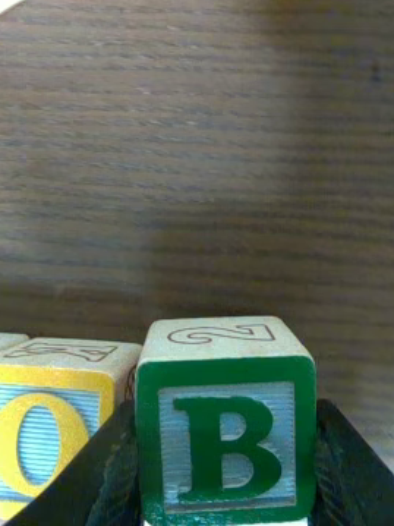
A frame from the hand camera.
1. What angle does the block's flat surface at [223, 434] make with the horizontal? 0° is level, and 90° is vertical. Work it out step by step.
Normal (right, down, forward): (0.03, 0.03, -1.00)
Up: (-0.09, 0.01, -1.00)
Result: 7°
